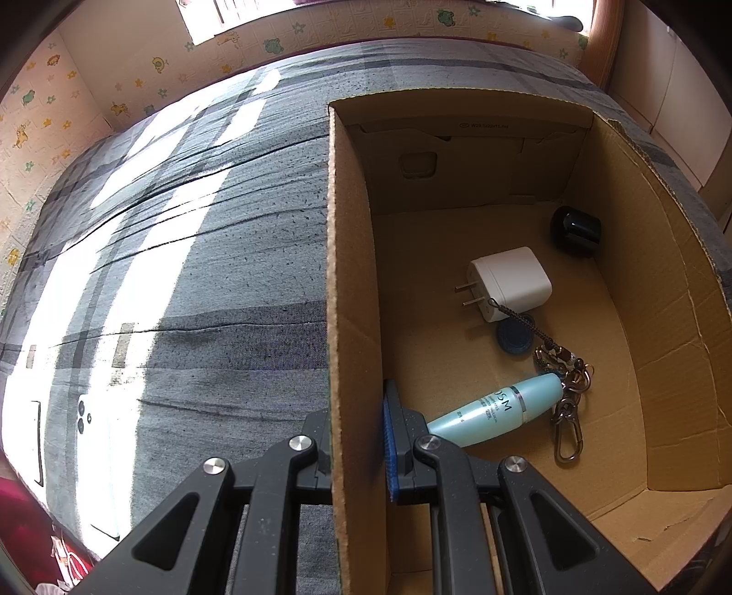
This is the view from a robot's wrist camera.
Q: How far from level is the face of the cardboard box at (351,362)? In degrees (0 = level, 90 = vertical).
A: 76 deg
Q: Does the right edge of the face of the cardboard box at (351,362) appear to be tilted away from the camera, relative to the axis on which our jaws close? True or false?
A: true
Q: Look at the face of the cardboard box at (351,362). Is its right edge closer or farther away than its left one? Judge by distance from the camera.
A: farther away
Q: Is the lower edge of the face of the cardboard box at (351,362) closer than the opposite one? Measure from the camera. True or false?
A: true
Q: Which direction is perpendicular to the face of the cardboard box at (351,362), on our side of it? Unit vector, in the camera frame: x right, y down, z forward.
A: x=0.93, y=-0.22, z=-0.29
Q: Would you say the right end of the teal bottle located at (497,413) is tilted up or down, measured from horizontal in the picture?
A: up
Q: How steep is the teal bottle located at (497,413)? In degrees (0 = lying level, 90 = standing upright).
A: 2 deg
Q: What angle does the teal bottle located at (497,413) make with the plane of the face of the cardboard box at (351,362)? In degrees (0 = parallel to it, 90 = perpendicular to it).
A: 73 deg
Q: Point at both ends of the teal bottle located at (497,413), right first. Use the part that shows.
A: (562,382) and (430,438)
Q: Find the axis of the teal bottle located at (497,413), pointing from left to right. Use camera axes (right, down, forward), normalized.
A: x=0.95, y=-0.31, z=-0.02
